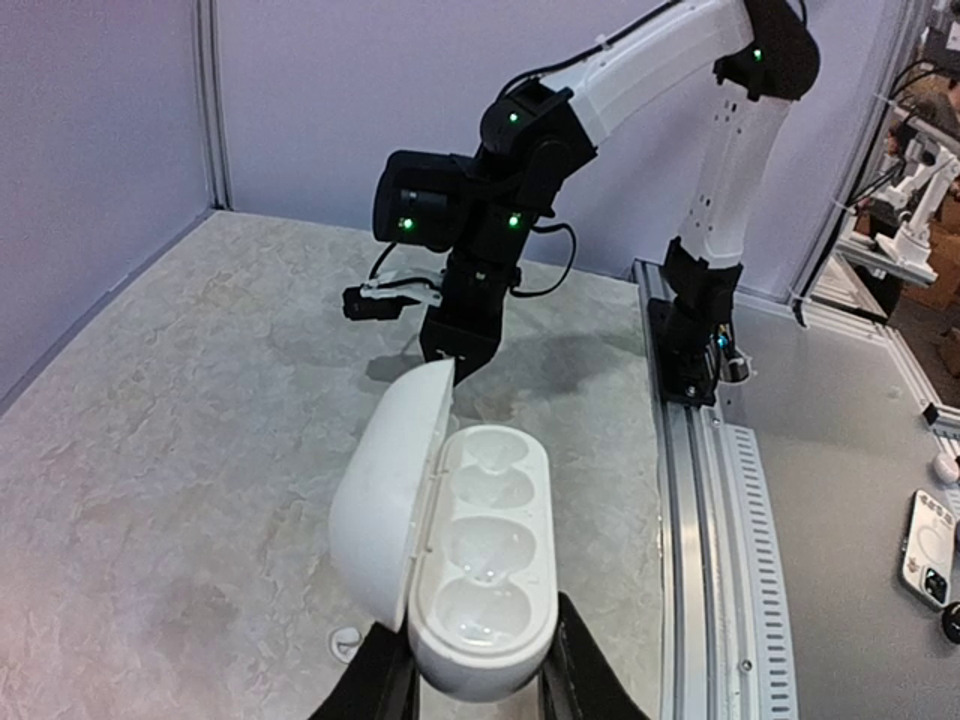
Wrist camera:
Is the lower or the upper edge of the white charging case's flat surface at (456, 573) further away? The upper edge
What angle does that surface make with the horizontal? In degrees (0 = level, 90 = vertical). 5°
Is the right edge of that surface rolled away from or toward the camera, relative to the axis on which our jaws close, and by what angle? Away from the camera by 7°
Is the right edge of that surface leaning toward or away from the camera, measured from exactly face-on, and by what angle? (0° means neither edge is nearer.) Away from the camera by 6°
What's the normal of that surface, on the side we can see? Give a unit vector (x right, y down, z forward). x=0.13, y=-0.79, z=-0.60
